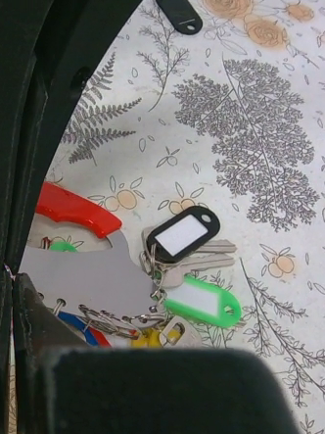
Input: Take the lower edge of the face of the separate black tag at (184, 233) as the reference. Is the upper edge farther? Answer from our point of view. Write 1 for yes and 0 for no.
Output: 1
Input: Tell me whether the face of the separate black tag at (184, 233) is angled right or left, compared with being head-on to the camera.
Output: right
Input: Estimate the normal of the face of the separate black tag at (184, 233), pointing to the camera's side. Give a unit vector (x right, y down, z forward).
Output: x=0.35, y=-0.45, z=-0.82
